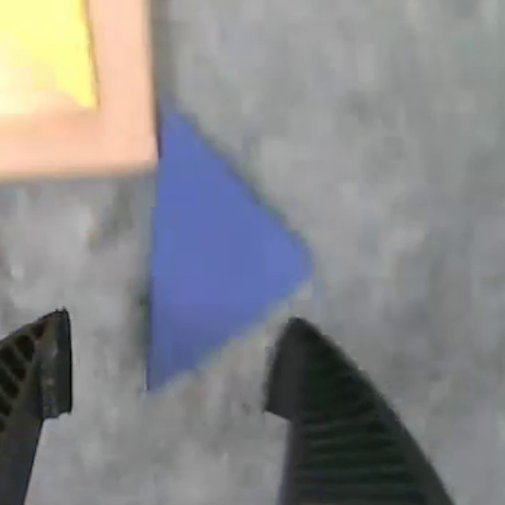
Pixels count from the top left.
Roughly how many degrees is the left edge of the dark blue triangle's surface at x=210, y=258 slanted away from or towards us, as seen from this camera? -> 8° towards
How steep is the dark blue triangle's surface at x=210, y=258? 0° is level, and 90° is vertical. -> 1°
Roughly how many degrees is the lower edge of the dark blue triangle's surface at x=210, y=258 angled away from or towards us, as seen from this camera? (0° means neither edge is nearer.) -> 28° away
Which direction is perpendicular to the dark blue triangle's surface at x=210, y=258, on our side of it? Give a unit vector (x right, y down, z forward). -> [0.18, 0.46, -0.87]
